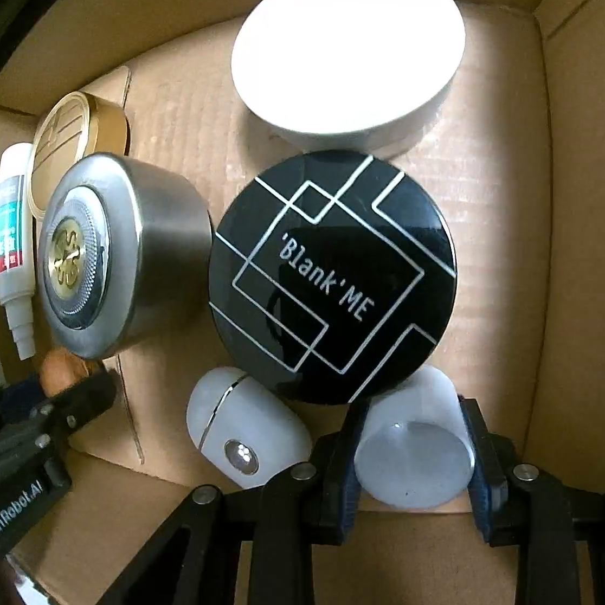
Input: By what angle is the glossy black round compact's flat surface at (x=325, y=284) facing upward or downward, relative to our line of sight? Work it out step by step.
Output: Normal (right, down, forward): x=-0.27, y=0.15, z=-0.95
Result: 6° downward
